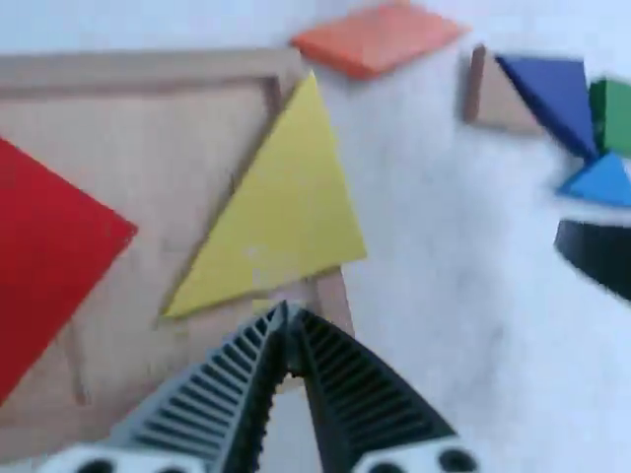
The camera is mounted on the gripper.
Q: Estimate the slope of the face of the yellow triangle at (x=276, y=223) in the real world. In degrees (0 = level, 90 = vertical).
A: 5 deg
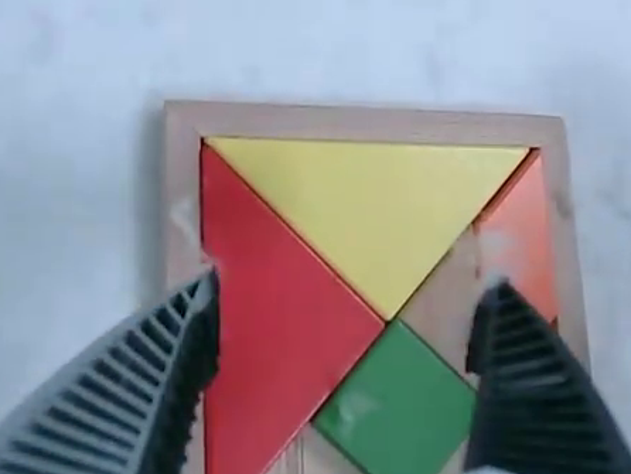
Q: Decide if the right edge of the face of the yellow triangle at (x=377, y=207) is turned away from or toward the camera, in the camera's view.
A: away from the camera
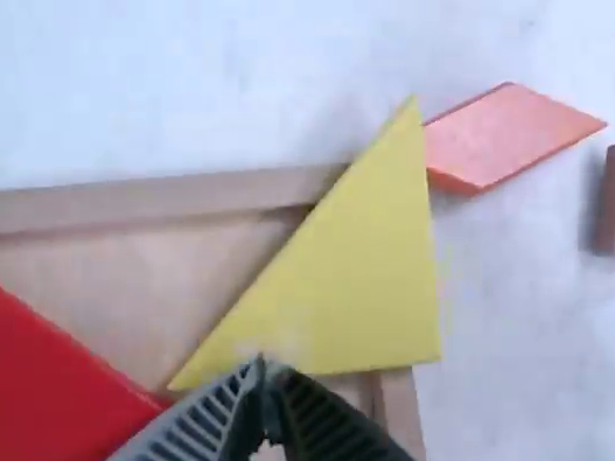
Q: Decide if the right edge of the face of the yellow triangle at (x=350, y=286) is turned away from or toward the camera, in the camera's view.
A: away from the camera
